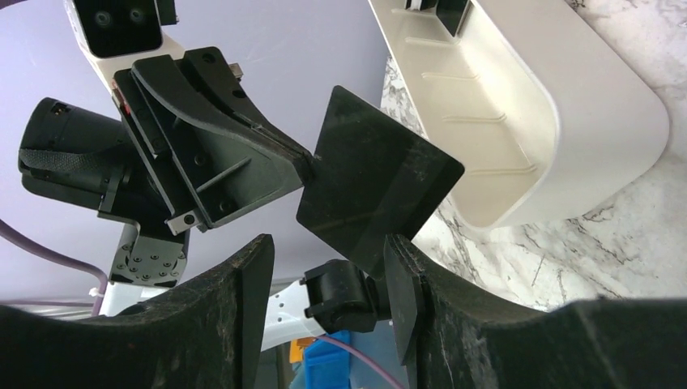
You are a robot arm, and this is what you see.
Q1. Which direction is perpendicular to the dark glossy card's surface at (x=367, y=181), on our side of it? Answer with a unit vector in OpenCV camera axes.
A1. x=-0.43, y=0.40, z=-0.81

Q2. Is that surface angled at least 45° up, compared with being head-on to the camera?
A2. No.

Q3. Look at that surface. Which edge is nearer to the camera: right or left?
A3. Right.

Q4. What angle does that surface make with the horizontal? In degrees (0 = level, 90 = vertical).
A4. 50°.

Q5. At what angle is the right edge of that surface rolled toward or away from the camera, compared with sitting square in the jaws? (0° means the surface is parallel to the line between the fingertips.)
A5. 26° toward.

